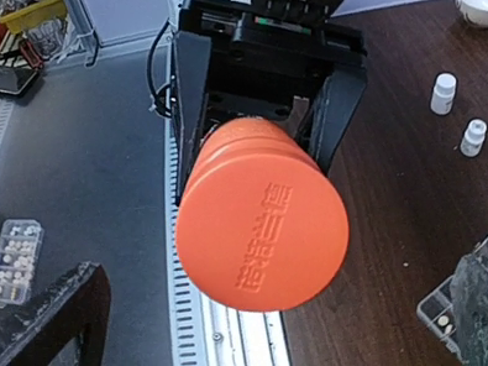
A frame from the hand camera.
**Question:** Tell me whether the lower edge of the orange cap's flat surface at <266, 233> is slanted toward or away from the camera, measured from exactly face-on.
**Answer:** Away.

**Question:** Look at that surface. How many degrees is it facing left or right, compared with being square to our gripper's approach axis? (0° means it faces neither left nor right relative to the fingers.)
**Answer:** 7° right.

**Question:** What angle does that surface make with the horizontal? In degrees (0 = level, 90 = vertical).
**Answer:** 48°.

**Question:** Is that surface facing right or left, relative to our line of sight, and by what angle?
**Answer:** 5° right.

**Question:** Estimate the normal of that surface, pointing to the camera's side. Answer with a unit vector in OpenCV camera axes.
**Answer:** [0.02, 0.24, -0.97]

